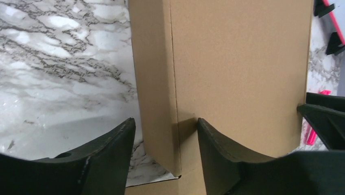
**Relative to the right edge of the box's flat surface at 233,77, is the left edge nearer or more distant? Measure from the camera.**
Nearer

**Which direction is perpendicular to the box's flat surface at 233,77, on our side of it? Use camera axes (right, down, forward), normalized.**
[0.55, 0.12, -0.83]

